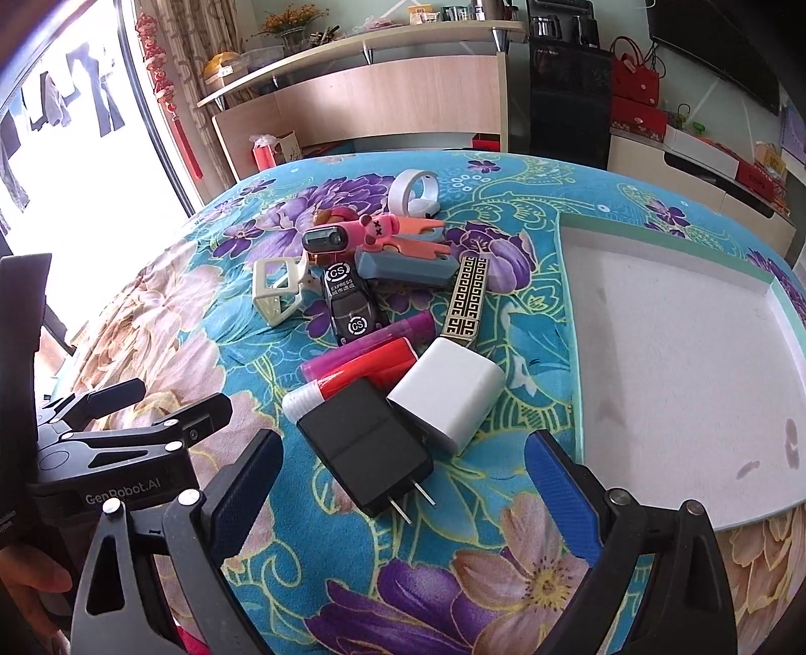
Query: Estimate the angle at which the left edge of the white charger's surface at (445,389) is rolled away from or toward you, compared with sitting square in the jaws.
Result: Away from me by 11 degrees.
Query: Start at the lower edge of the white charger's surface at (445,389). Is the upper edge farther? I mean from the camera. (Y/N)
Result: Y
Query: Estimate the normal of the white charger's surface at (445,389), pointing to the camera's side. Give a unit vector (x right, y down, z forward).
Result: (-0.19, -0.63, -0.75)
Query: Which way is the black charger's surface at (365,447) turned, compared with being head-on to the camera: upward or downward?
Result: Upward.
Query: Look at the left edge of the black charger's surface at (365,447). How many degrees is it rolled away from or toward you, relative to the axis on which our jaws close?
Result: Away from me by 4 degrees.
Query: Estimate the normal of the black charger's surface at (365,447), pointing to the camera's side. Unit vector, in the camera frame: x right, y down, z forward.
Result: (-0.06, -0.65, -0.76)
